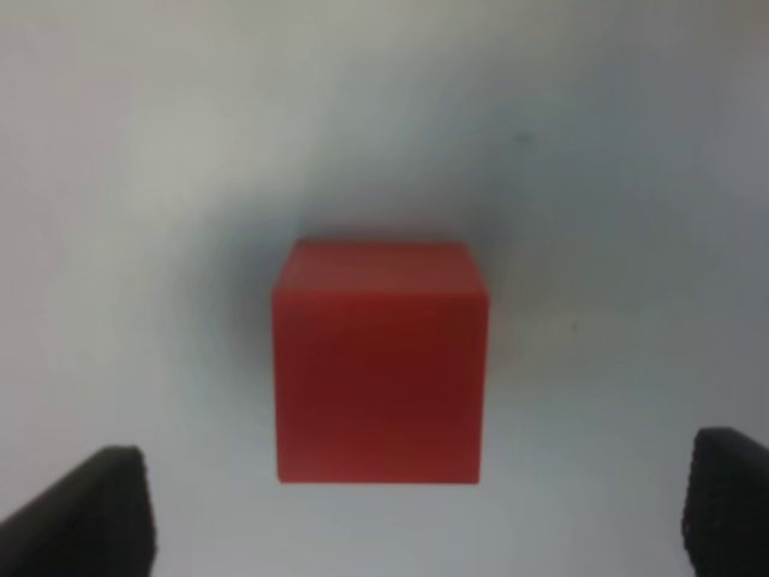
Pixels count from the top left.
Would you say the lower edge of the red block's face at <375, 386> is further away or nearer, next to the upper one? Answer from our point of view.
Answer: further away
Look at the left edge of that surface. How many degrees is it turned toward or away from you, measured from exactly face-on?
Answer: 0 degrees
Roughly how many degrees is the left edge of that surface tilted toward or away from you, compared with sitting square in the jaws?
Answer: 1 degree away from me
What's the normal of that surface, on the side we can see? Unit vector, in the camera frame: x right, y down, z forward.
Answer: [0.01, 0.27, -0.96]
